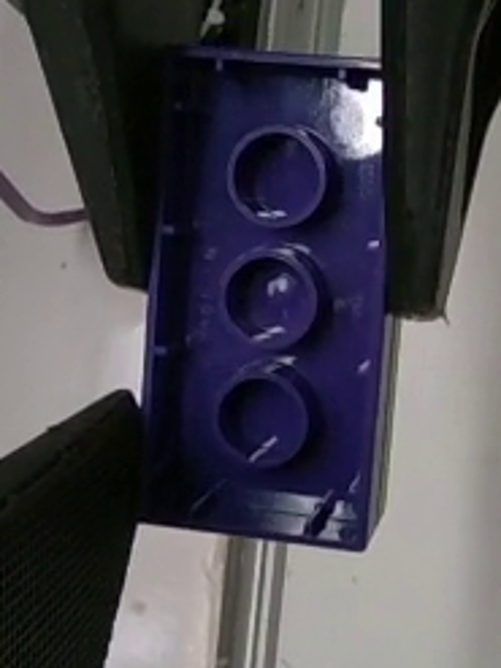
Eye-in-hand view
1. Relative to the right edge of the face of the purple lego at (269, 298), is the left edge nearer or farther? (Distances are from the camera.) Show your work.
Normal (right, down, forward): [-0.30, 0.11, -0.95]
Result: Farther.
